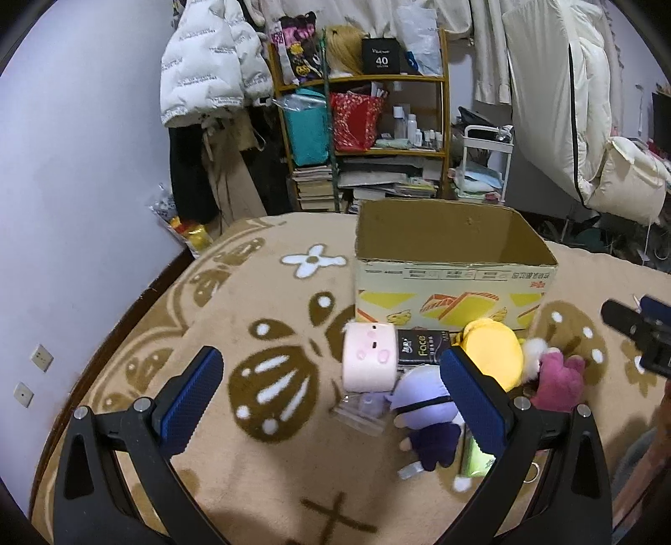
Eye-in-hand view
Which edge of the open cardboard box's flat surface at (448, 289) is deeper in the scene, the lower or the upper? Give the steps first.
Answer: Normal (right, down, forward): [-0.10, 0.66, -0.74]
Result: lower
